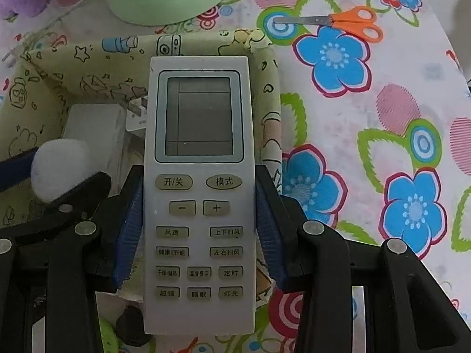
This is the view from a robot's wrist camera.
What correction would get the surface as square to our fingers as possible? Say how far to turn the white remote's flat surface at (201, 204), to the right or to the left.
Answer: turn it 2 degrees right
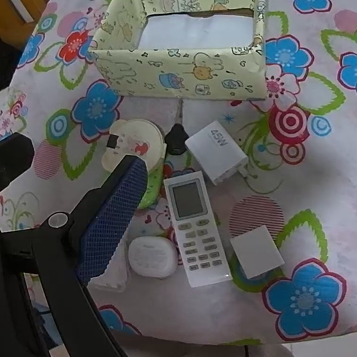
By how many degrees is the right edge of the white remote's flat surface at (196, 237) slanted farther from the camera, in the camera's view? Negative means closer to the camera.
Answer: -12
